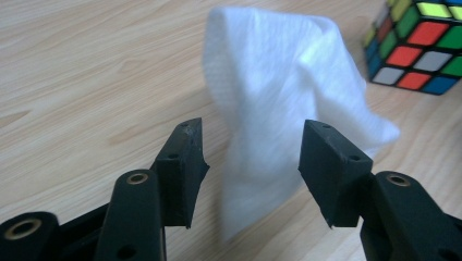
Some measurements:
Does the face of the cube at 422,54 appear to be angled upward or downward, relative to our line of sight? Down
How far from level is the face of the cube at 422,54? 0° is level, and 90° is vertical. 86°
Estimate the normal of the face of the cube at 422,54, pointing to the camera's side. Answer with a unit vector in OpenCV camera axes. (-0.25, 0.77, -0.59)
